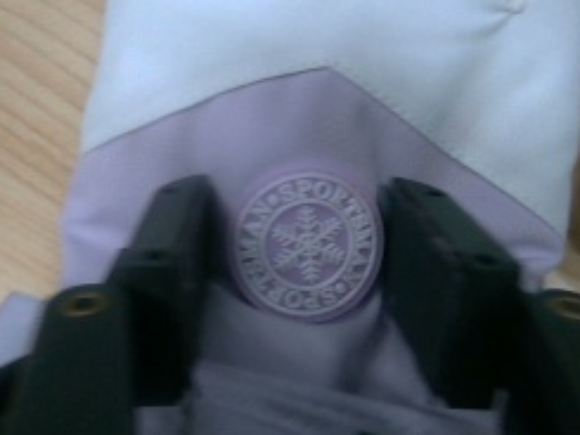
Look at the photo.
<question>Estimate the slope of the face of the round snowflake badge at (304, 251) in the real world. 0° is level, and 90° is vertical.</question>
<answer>28°</answer>
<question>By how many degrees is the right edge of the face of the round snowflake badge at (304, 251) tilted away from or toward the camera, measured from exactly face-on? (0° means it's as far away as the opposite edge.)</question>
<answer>6° away</answer>
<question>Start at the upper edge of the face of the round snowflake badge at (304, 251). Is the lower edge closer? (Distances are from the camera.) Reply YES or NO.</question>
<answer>NO</answer>
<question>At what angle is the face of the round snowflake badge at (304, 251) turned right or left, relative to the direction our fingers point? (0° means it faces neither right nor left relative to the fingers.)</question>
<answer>1° left</answer>
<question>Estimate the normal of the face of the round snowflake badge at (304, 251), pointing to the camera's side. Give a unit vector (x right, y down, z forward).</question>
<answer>x=0.08, y=0.13, z=-0.99</answer>
